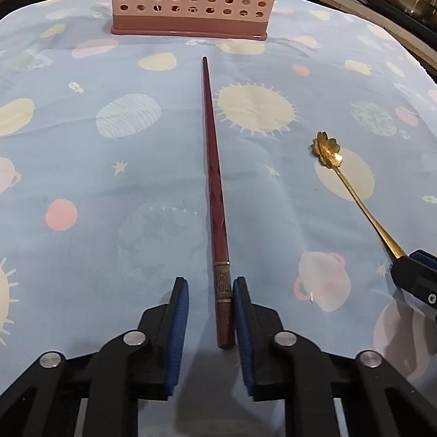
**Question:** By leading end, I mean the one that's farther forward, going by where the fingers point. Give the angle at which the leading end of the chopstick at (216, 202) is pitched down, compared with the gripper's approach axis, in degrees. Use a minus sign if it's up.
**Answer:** -43

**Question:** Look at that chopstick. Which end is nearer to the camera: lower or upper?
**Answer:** Lower.

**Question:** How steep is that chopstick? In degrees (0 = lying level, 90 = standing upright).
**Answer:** 0 degrees.

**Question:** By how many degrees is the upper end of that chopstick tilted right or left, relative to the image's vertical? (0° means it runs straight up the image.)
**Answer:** 5 degrees left.

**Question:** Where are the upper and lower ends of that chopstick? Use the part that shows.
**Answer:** (204, 57) and (227, 348)

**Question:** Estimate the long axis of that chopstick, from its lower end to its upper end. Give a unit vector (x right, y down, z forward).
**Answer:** x=-0.07, y=-0.86, z=0.50

